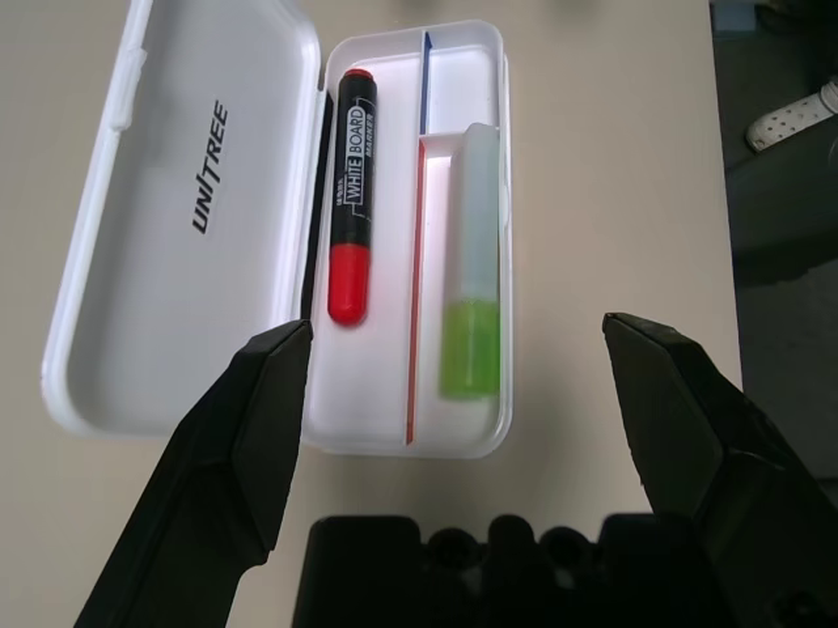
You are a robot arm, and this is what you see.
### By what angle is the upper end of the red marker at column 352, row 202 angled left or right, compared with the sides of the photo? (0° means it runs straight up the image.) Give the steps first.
Ends: upper column 358, row 68; lower column 347, row 325
Result: right by 3°

